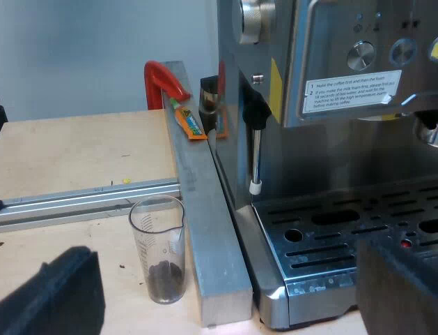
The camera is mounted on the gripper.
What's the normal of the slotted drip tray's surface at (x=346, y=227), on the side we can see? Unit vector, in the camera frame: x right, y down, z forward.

[-0.01, -0.80, -0.60]

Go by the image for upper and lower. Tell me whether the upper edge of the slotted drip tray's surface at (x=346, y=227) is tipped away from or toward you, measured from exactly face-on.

away from me

